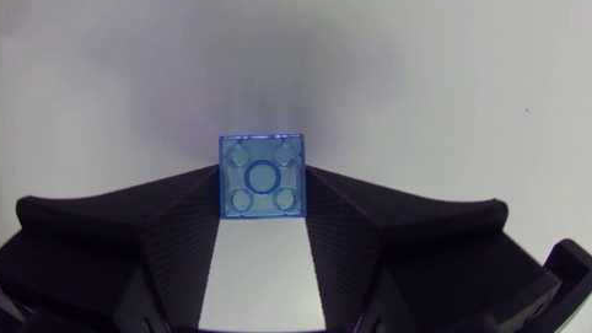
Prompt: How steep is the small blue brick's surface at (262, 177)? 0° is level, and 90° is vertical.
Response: 5°

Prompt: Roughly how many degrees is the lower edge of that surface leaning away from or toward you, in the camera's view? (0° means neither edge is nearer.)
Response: 8° away

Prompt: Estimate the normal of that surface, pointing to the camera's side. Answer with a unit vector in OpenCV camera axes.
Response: (0.11, 0.09, -0.99)

